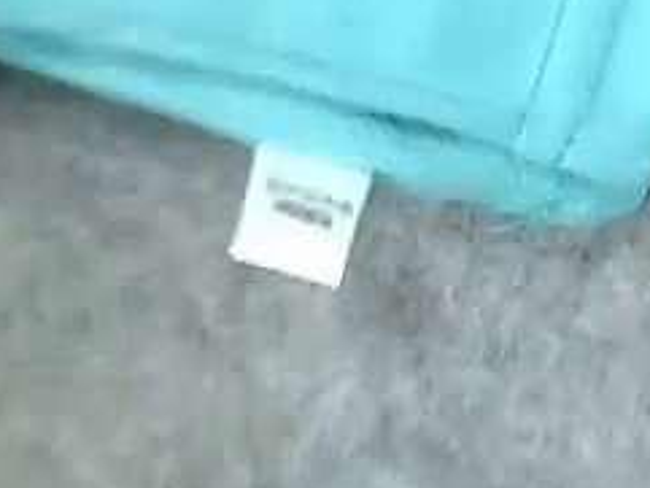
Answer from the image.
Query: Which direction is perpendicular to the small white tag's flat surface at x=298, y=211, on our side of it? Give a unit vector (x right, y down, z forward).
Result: [-0.19, 0.23, -0.95]
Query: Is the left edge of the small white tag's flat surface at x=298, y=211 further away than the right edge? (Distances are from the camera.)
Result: yes
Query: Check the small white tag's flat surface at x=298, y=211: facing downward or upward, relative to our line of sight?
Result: down
